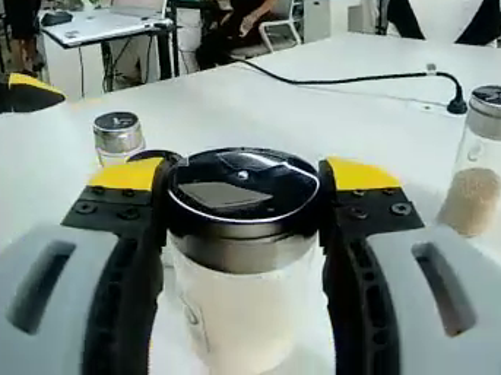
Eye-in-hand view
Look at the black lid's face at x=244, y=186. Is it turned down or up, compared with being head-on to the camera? Up
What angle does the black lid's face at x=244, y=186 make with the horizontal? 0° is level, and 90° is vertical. 5°
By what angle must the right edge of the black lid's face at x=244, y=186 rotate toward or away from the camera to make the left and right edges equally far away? Turn it 3° toward the camera
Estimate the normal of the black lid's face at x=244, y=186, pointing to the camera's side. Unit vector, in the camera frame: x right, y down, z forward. [0.04, -0.75, -0.66]
